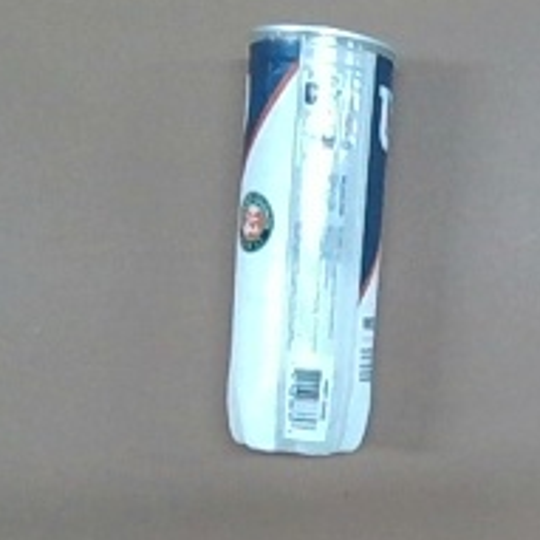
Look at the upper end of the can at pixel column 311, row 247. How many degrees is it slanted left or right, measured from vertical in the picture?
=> Right by 5 degrees
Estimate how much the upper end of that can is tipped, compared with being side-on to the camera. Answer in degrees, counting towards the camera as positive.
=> -1
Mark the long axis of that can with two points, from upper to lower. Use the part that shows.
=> column 330, row 28 and column 294, row 453
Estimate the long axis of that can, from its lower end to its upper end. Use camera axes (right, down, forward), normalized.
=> (0.10, -1.00, 0.00)
